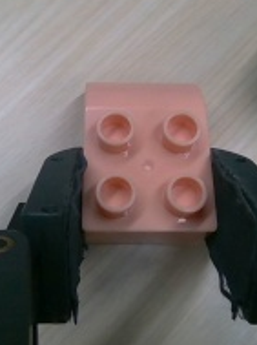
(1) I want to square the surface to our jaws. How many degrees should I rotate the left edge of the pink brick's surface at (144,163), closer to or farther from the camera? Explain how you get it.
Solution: Normal (right, down, forward): [0.02, -0.35, -0.93]
Line between the fingertips: [1.00, 0.00, 0.04]
Result: Turn it 1 degree closer to the camera
